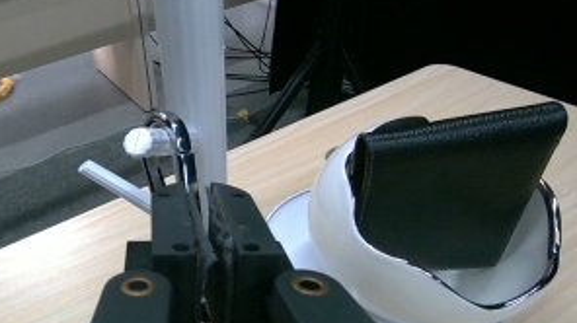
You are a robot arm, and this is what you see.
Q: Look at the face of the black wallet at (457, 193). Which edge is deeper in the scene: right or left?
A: right
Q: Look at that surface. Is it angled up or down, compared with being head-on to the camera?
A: down
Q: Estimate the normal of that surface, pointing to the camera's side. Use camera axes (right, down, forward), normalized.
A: [0.22, 0.50, -0.84]
